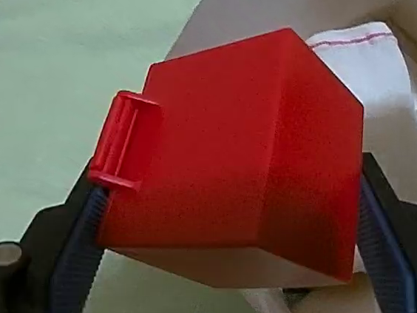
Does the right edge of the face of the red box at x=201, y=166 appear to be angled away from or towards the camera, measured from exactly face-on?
Towards the camera.

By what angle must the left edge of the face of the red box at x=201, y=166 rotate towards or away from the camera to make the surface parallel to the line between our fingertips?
Turn it towards the camera by 33 degrees.

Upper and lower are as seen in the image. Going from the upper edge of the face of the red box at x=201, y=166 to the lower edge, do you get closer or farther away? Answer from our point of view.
Closer.

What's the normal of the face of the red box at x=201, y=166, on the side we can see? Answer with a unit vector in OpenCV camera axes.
x=-0.57, y=-0.34, z=-0.75

